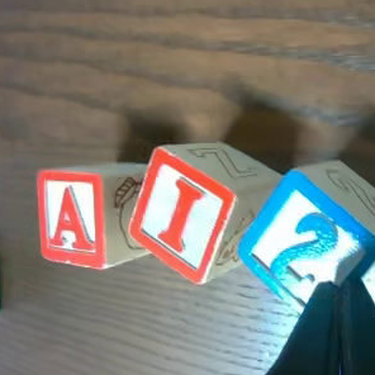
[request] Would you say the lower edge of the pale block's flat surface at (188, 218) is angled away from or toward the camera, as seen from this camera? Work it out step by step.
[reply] Normal (right, down, forward): [-0.65, 0.12, -0.75]
Result: away
